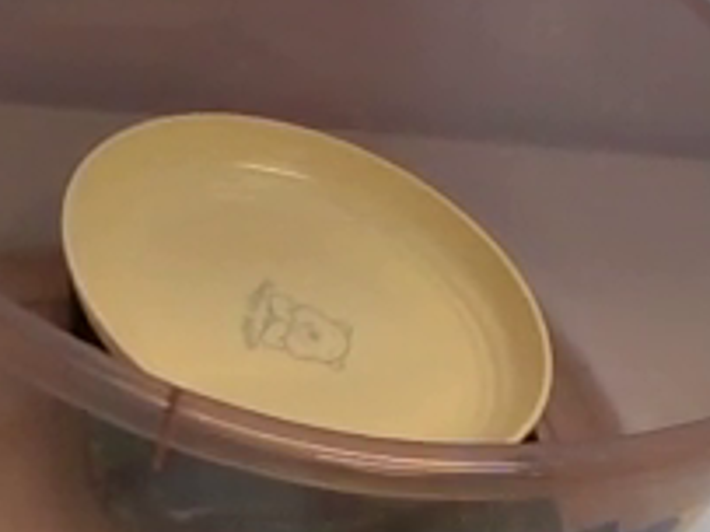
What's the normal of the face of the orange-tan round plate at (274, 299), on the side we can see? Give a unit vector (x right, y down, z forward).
[0.44, -0.69, -0.57]

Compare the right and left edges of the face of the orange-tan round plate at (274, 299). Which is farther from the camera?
Right.

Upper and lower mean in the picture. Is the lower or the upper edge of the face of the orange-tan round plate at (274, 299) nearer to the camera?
Lower.

